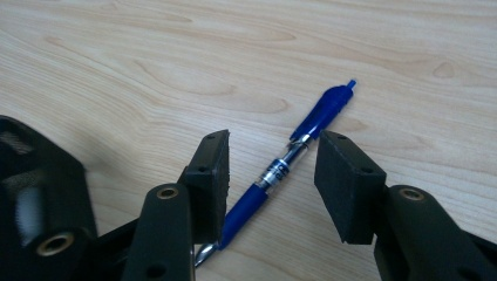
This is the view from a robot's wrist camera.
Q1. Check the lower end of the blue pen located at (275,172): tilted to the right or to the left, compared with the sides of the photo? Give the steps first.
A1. Ends: lower (198,268); upper (350,78)
Result: Left

